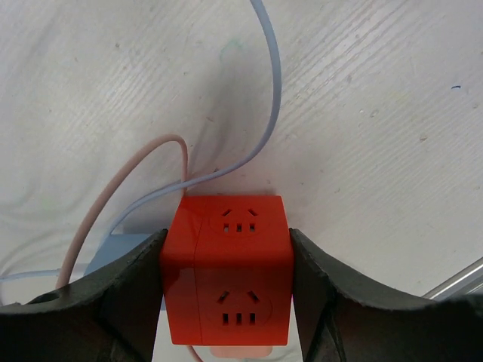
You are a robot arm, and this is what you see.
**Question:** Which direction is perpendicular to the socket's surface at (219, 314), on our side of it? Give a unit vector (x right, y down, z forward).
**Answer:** [-0.02, 0.37, -0.93]

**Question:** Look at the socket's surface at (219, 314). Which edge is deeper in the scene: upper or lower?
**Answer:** Lower

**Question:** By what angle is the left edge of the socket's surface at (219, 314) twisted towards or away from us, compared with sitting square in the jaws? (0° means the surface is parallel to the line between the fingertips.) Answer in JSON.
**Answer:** {"direction": "away", "degrees": 1}

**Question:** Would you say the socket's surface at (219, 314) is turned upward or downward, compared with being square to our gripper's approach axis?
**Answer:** Up

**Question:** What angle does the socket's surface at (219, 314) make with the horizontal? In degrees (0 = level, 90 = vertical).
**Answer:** 5°

